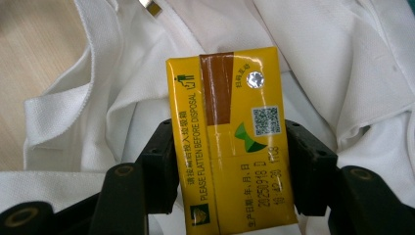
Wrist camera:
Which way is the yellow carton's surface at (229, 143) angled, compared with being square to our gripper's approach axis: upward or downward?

Up.

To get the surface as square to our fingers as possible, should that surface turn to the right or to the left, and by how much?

Turn it left by 1 degree.

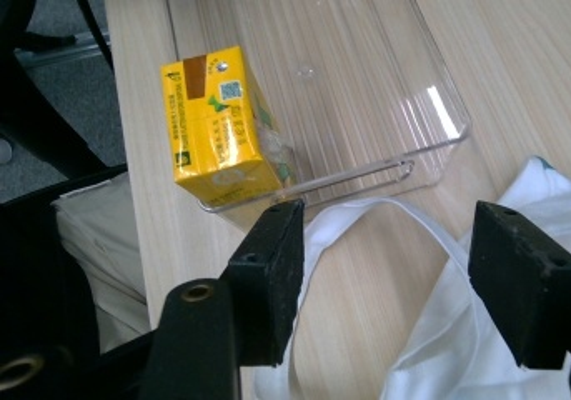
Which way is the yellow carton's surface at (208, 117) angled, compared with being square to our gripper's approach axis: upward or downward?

Up.

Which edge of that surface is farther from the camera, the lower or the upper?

Upper.

